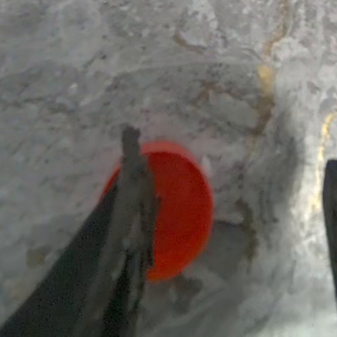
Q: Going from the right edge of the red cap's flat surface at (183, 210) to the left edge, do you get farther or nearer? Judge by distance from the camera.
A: Farther.
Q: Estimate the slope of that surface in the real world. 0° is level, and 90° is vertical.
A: 14°.
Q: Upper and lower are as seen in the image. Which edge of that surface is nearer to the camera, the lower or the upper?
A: Upper.
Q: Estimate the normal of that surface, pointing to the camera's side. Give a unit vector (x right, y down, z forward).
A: (-0.20, 0.31, -0.93)
